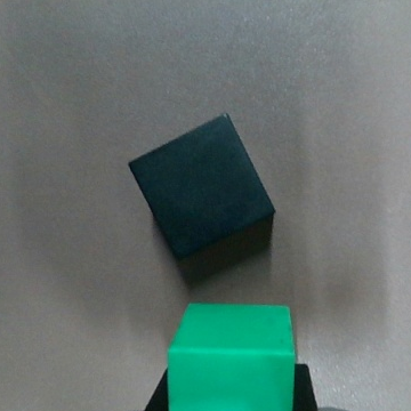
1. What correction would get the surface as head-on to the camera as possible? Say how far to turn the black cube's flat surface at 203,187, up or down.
Turn it 4° down
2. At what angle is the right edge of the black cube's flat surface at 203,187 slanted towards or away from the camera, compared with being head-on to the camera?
5° towards
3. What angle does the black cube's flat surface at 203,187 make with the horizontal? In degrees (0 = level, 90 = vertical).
4°
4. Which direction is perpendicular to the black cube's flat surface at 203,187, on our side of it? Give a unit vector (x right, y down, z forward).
x=-0.09, y=-0.03, z=-1.00
